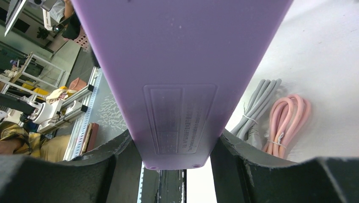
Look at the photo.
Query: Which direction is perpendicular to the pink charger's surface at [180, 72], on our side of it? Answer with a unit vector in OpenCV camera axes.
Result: x=0.05, y=0.79, z=-0.61
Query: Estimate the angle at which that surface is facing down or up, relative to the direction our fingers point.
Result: 1 deg down
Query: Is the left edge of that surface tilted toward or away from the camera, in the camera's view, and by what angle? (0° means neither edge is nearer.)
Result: 4 deg toward
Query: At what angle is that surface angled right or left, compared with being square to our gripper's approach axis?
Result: 2 deg right
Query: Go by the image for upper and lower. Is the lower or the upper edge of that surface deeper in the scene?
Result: Lower
